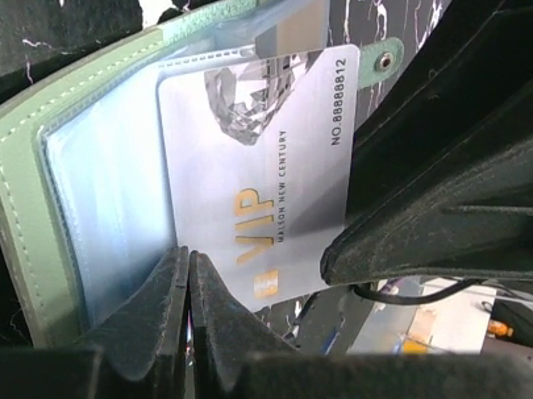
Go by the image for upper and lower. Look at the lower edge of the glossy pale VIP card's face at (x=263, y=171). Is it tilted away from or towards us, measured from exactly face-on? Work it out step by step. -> Normal (right, down, forward): [0.45, 0.49, -0.75]
Result: Away from us
